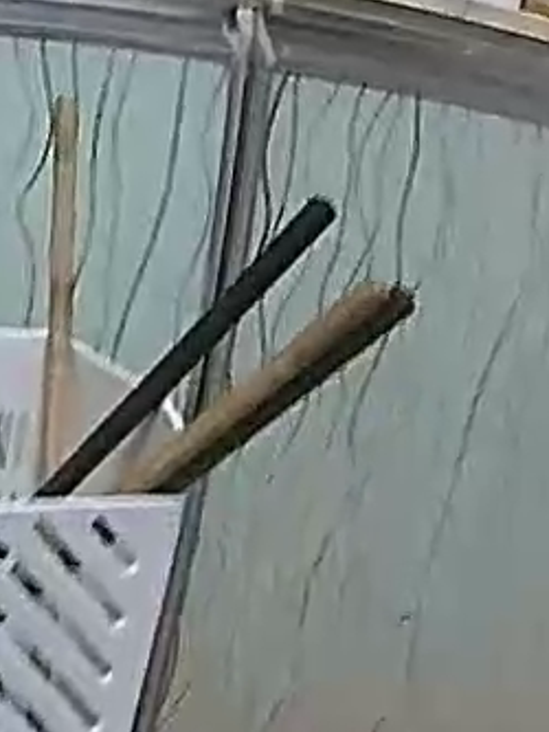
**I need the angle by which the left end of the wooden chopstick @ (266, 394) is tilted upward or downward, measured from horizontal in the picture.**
down by 38°

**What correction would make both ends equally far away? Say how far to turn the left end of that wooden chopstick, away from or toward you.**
turn it toward me by 17°

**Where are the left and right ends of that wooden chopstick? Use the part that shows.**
(126, 504) and (405, 284)

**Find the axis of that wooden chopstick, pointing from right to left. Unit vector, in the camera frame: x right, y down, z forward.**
[-0.76, 0.59, 0.27]

